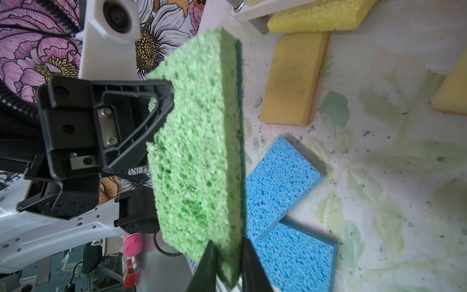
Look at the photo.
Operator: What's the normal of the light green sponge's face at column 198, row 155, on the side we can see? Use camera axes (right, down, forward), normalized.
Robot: (-0.60, 0.11, -0.79)
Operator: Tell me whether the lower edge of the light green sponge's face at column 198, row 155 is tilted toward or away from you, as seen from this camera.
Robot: away
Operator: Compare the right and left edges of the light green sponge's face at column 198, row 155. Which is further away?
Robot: left
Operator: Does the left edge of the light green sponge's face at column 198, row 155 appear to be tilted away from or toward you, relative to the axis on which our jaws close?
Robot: away
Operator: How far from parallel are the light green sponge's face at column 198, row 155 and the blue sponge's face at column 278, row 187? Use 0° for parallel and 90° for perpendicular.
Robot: 25°
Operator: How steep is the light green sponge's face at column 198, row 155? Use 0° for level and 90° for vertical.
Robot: 18°
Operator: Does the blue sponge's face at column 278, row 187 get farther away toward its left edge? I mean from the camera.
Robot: yes
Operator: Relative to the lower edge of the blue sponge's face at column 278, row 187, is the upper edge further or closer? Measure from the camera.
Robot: further
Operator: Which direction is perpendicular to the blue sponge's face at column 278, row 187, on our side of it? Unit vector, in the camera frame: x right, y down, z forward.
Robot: (-0.71, -0.29, -0.64)
